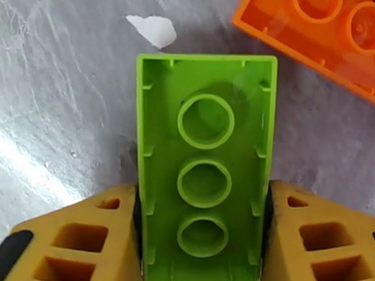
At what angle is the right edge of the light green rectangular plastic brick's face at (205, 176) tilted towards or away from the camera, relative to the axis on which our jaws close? away by 1 degree
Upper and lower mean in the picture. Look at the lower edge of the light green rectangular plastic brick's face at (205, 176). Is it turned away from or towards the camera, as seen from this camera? away
